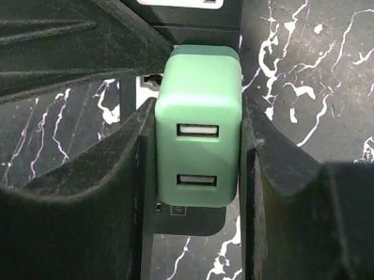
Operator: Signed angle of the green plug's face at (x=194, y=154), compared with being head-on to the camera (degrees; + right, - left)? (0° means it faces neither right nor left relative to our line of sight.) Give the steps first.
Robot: Normal (right, down, forward): (-0.06, 0.56, -0.82)
Result: -3
